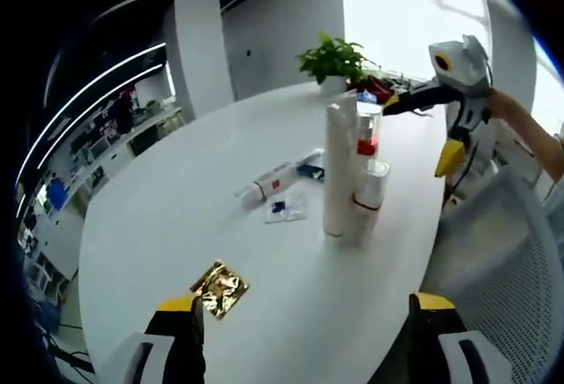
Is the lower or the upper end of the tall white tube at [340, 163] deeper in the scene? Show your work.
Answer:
Ends: lower [335, 237]; upper [340, 91]
Axis, upper to lower (right, down, forward): (0.15, 0.77, 0.62)
Result: Lower
